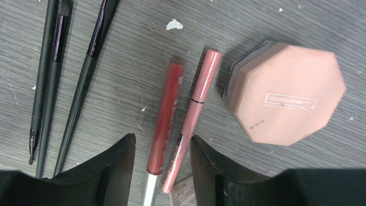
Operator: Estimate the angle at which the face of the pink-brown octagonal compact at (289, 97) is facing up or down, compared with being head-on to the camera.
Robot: 25 degrees down
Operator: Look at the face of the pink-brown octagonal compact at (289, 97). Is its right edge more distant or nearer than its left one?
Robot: More distant
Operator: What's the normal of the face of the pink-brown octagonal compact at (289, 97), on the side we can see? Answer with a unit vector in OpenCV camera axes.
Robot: [0.09, 0.38, -0.92]
